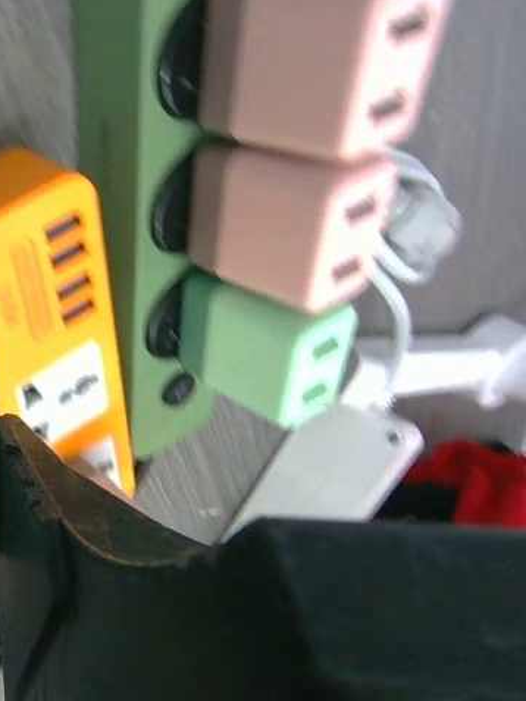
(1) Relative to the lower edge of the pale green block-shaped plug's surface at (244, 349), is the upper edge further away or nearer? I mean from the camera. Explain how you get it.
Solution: Normal (right, down, forward): [-0.58, 0.42, -0.70]
Result: nearer
